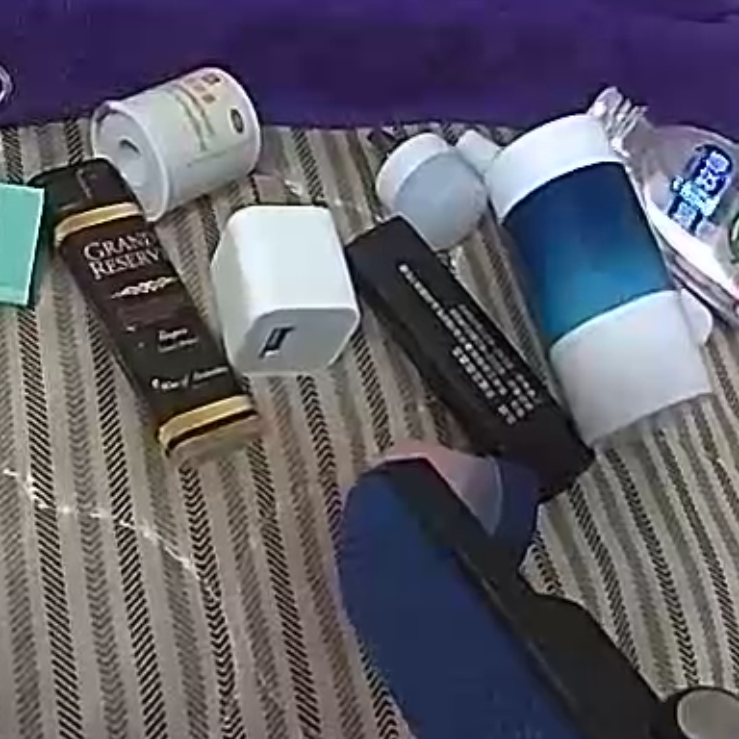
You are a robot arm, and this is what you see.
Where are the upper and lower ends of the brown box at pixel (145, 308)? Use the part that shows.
(64, 161) and (223, 456)
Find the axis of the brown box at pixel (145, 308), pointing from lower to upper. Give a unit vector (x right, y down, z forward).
[-0.51, -0.81, 0.29]
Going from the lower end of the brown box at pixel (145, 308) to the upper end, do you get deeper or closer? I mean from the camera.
deeper
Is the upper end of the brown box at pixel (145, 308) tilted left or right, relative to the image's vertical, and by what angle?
left by 28 degrees
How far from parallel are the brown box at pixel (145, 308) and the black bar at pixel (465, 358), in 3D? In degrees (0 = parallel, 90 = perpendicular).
6 degrees
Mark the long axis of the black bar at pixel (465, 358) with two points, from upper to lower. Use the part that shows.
(360, 229) and (566, 490)
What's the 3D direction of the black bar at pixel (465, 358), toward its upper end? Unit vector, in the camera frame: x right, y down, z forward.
[-0.60, -0.76, 0.25]
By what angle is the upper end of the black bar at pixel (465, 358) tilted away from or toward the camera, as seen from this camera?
away by 12 degrees
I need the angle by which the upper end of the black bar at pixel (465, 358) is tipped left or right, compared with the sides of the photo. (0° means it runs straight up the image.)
left by 38 degrees
